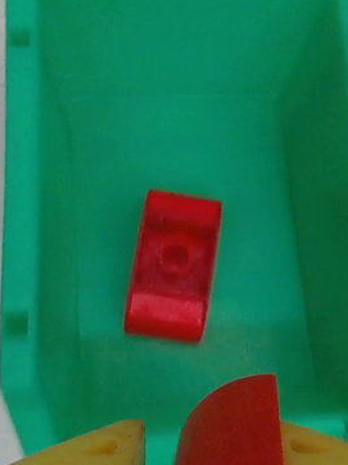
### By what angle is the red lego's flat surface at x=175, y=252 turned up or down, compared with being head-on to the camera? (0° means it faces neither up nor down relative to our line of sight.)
up by 18°

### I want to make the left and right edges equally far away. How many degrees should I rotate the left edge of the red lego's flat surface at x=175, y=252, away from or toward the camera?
turn it away from the camera by 8°

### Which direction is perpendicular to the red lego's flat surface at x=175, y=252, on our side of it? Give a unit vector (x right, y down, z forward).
(0.13, -0.34, -0.93)

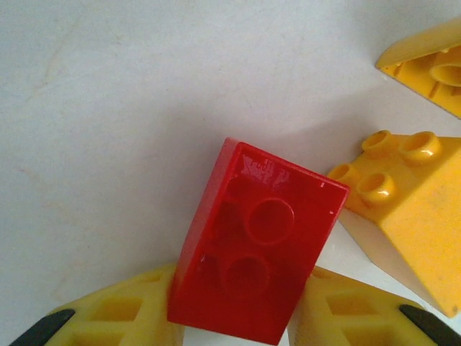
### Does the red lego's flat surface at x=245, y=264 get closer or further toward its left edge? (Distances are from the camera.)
closer

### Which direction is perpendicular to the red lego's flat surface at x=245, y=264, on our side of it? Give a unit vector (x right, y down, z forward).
(0.10, 0.16, -0.98)

